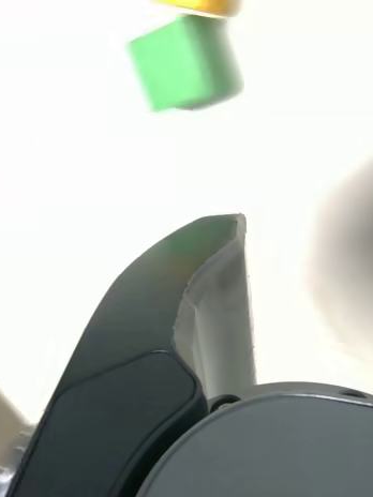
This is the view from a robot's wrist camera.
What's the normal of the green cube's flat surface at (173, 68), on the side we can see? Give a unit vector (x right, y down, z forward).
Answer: [-0.38, 0.37, -0.85]
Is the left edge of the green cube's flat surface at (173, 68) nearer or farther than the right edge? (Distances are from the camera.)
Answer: farther
